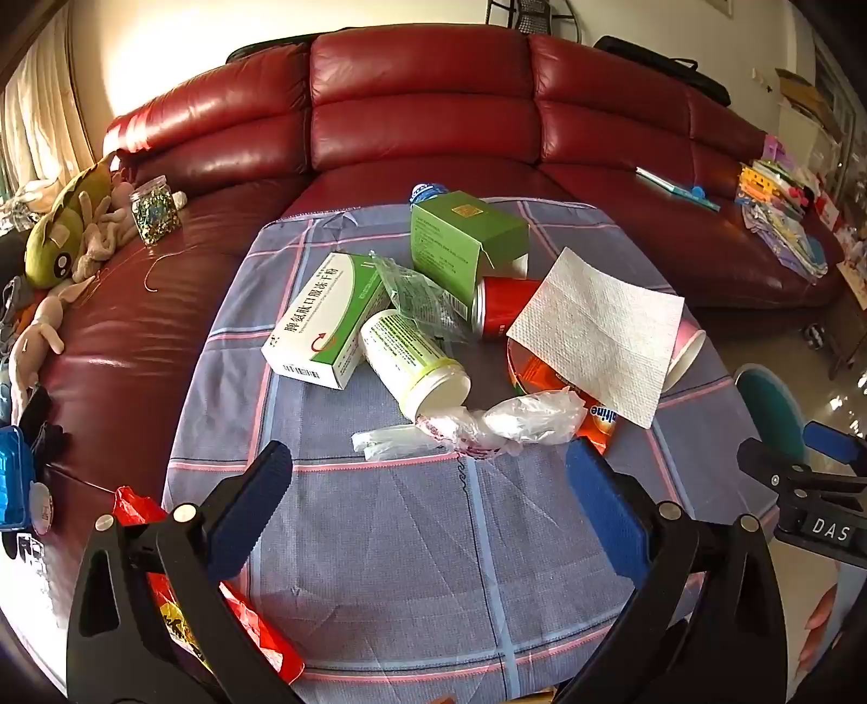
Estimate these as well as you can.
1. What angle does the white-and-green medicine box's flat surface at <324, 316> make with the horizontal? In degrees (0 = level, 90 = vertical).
1 degree
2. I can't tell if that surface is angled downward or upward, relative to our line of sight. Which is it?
upward
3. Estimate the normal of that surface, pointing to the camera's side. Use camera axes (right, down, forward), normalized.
(0.01, -0.64, -0.77)
